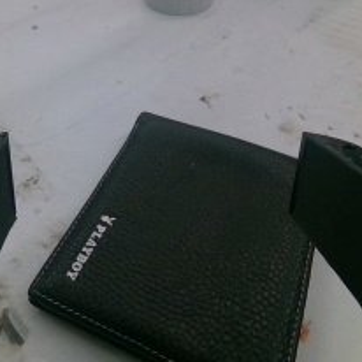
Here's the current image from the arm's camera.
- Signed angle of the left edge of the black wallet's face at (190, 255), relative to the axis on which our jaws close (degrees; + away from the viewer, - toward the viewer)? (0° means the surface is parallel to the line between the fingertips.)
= 3
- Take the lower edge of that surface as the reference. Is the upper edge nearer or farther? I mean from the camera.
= farther
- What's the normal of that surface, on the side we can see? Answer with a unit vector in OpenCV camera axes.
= x=0.07, y=-0.60, z=-0.79
